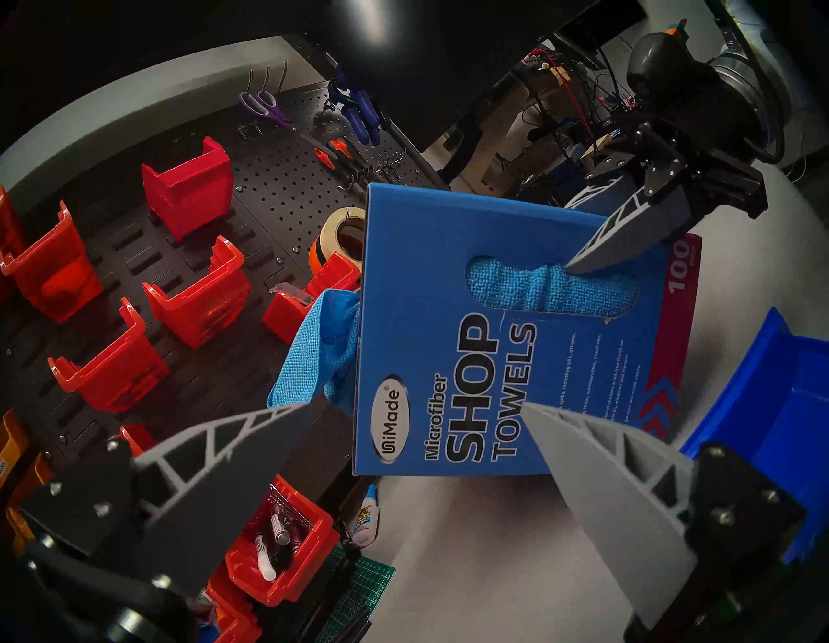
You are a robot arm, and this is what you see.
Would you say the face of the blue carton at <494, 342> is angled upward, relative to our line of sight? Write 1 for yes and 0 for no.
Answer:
0
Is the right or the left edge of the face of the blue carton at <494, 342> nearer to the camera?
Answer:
left
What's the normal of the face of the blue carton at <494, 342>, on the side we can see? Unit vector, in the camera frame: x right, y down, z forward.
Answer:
[0.12, 0.18, -0.98]
